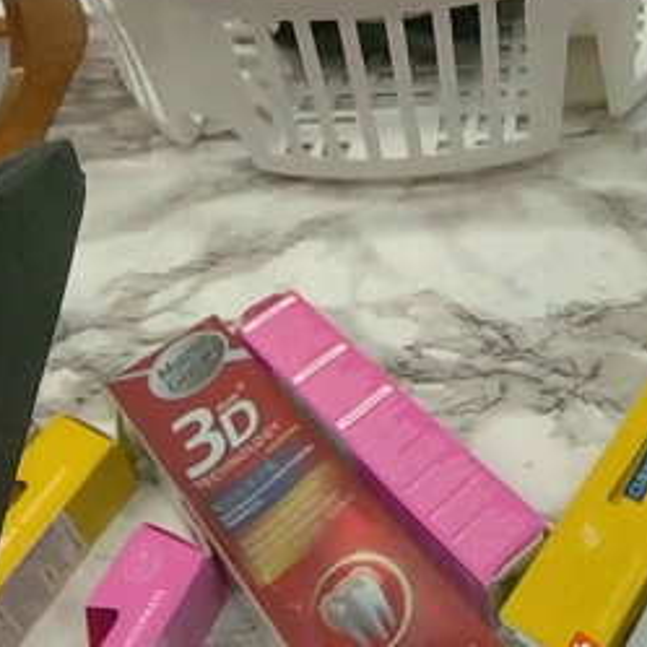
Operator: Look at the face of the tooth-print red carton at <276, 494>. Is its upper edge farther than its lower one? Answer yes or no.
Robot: Yes
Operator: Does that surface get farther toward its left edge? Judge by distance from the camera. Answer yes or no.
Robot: Yes
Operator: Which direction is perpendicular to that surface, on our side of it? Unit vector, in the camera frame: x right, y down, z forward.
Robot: [-0.18, -0.63, -0.76]
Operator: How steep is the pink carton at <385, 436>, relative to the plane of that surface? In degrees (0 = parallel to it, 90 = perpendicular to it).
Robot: 2°
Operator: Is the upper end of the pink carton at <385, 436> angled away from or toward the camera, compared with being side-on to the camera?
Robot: Away
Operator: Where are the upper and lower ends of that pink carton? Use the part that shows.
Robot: <257, 303> and <524, 579>
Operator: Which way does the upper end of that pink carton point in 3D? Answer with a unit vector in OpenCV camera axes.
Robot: [-0.59, -0.57, 0.57]
